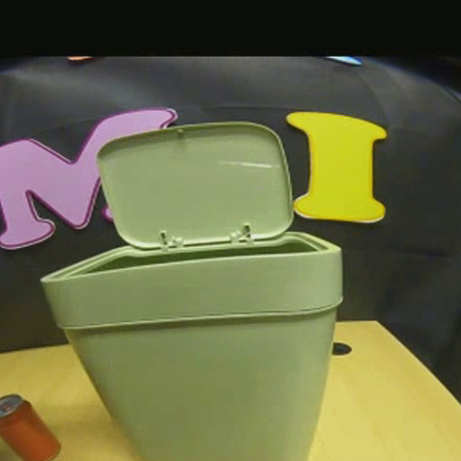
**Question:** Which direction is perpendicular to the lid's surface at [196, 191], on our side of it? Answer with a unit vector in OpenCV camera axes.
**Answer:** x=-0.01, y=0.24, z=-0.97

